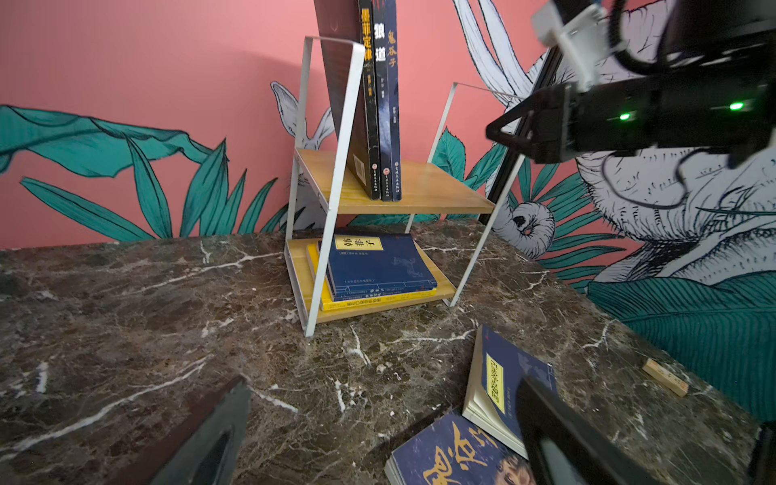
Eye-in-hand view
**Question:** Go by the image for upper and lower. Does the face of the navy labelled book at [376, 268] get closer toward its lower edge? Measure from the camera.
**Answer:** yes

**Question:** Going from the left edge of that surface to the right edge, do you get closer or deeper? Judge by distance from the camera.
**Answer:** deeper

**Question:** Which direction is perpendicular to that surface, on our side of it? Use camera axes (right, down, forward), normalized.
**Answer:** x=0.31, y=-0.73, z=-0.61

